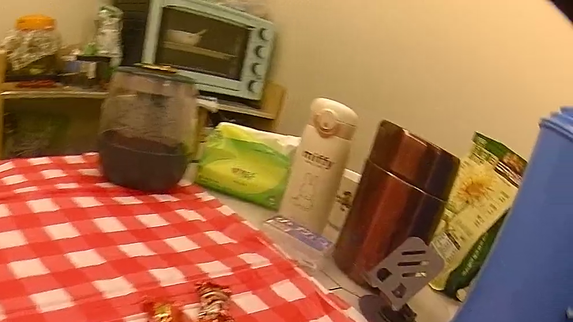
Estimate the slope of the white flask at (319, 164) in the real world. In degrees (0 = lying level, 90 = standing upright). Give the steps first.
Ends: upper (336, 101); lower (299, 227)
Axis, lower to upper (right, down, forward): [0.29, -0.94, -0.20]
Up: [0.31, -0.93, -0.20]
Result: 89°

